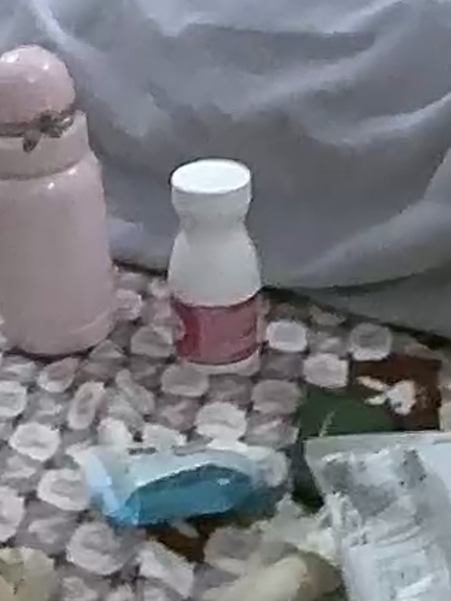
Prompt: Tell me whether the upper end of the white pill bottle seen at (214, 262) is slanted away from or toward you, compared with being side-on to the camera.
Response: toward me

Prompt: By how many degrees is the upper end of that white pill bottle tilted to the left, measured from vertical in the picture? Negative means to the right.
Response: 3

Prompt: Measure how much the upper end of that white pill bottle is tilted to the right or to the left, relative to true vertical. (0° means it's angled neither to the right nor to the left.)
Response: to the left by 2 degrees

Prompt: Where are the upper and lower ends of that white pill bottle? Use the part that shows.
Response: (209, 159) and (218, 366)

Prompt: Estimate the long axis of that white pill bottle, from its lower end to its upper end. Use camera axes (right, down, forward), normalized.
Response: x=-0.04, y=-0.91, z=-0.41

